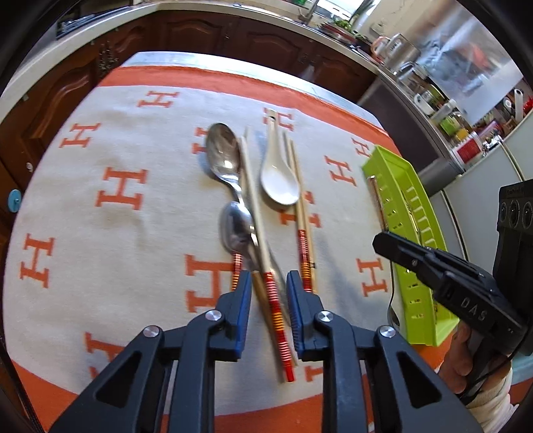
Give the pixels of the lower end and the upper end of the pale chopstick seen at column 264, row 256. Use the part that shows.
column 290, row 381 and column 240, row 128
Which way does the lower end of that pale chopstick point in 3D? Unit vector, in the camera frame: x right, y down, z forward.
[0.19, 0.88, -0.43]
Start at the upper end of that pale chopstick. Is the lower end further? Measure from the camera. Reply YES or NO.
NO
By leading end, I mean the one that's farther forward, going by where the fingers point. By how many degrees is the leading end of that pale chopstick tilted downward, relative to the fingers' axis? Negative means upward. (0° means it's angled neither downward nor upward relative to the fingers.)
-51
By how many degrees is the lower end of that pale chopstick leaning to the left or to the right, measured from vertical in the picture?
Right by 11 degrees.
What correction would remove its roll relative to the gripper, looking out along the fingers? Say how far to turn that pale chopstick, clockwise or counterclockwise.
Turn it CW by 14 degrees.
